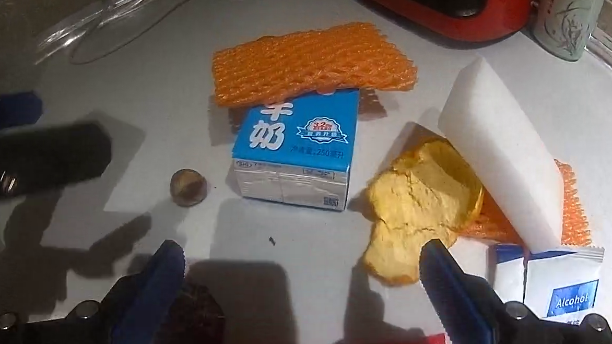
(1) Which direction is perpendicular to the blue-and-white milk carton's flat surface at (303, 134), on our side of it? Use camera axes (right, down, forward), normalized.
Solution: [-0.03, -0.60, -0.80]
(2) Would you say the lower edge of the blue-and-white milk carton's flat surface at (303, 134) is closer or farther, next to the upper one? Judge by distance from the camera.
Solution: closer
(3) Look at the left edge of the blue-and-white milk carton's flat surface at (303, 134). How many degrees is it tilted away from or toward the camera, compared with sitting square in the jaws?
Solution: 3 deg away from the camera
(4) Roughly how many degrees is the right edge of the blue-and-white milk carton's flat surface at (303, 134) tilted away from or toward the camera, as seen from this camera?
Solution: 3 deg toward the camera
